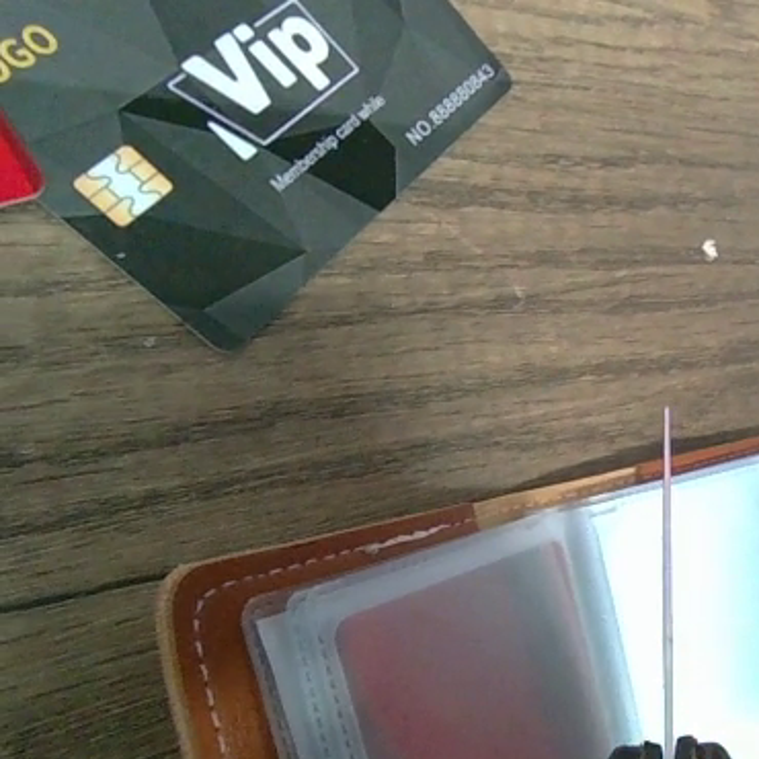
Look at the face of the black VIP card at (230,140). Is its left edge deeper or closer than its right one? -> closer
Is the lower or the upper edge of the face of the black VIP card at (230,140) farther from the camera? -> upper
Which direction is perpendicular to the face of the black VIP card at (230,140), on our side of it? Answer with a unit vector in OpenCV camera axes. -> [0.33, -0.21, -0.92]
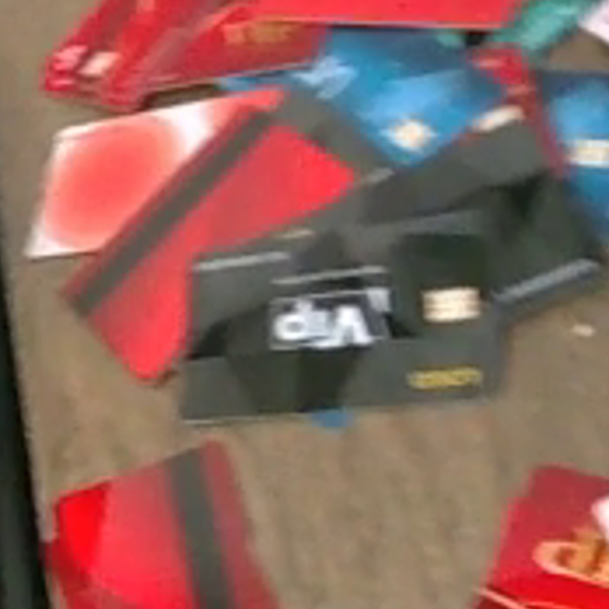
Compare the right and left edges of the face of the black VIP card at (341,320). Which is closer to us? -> right
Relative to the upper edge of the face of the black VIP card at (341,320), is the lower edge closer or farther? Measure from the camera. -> closer
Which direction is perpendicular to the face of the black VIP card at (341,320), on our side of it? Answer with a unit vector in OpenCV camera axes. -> [-0.34, -0.42, -0.84]
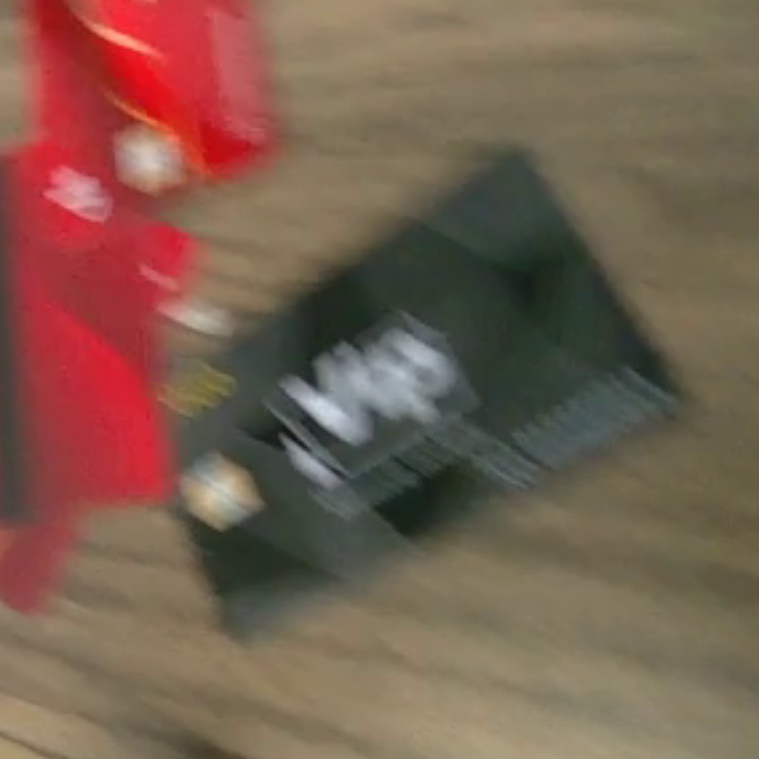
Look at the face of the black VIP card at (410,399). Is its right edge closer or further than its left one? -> closer
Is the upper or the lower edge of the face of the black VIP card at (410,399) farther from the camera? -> upper
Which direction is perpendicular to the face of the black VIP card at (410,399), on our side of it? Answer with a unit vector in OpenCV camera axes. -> [-0.37, -0.18, -0.91]
